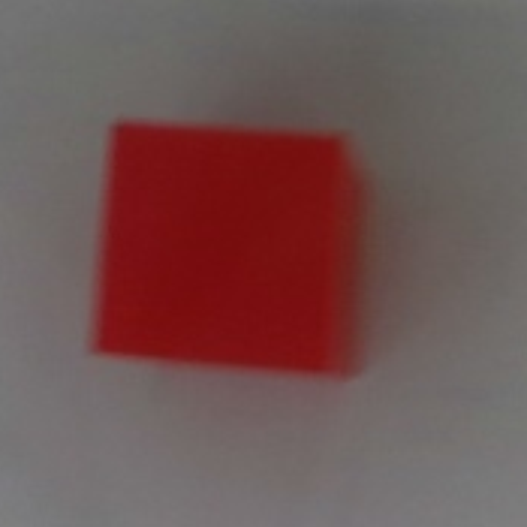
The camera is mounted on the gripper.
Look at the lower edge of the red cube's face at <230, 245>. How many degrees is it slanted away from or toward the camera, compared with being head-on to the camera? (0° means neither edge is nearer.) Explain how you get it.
Normal (right, down, forward): x=-0.13, y=0.04, z=-0.99
Result: 2 deg away
